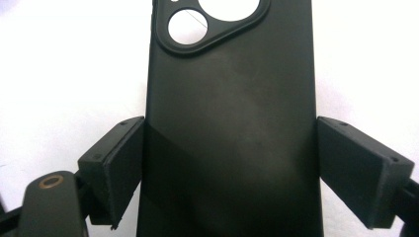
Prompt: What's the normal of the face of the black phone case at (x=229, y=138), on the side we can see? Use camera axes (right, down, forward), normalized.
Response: x=0.04, y=-0.11, z=-0.99

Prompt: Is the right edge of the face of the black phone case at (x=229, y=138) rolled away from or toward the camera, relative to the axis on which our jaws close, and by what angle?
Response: 2° away from the camera

